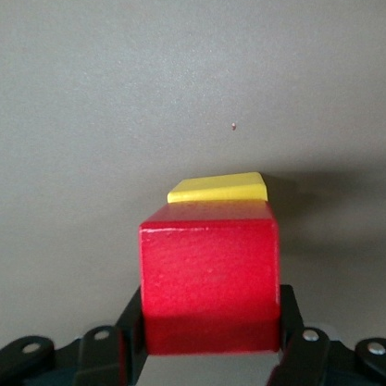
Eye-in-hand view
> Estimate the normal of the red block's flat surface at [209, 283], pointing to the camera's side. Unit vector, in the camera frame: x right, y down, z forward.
[-0.12, 0.12, -0.99]
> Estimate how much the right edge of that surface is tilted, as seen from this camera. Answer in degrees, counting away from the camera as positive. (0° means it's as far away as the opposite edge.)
-4
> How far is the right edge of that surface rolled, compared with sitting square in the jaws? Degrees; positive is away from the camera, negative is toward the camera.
1
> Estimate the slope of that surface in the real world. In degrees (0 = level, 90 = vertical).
4°
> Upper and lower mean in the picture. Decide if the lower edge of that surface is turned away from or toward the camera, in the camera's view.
away from the camera
